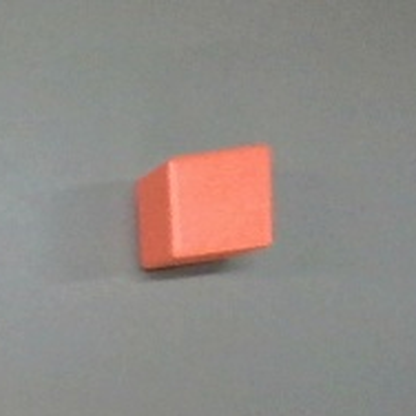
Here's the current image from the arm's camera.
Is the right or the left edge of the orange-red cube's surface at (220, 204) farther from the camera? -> right
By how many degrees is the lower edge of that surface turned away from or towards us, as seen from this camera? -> 6 deg towards
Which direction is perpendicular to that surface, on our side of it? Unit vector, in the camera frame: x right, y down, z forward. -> [0.34, -0.09, -0.94]
